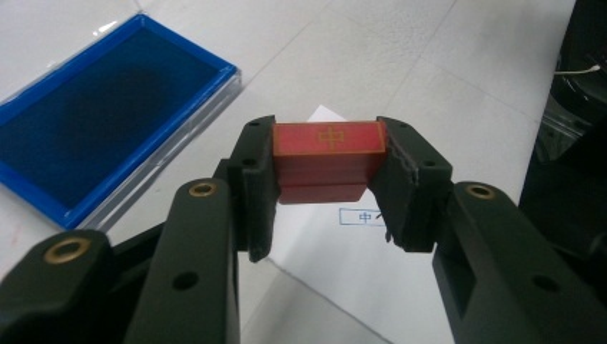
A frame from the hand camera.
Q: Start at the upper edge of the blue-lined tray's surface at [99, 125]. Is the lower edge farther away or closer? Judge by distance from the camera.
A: closer
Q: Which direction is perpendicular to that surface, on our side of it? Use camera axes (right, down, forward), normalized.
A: x=0.13, y=-0.46, z=-0.88
